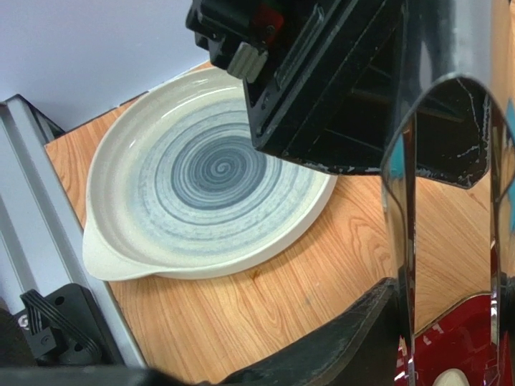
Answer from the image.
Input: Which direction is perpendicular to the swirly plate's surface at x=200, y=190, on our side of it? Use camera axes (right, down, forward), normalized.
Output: (-0.36, -0.50, -0.79)
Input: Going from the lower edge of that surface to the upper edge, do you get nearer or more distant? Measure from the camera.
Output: more distant
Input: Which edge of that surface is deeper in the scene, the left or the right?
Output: the left edge
